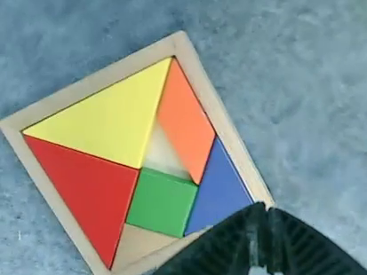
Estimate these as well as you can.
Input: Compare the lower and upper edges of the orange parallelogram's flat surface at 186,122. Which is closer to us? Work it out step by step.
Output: Normal (right, down, forward): x=-0.21, y=0.19, z=-0.96
Result: the upper edge
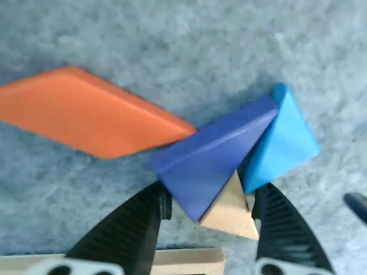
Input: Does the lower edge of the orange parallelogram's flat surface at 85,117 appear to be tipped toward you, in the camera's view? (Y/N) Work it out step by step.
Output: Normal (right, down, forward): x=0.06, y=0.51, z=-0.86
Result: N
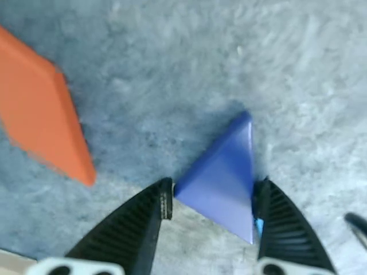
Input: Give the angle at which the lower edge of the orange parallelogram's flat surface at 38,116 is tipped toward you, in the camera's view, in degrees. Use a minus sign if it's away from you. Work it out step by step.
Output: Normal (right, down, forward): x=-0.04, y=0.45, z=-0.89
Result: -26
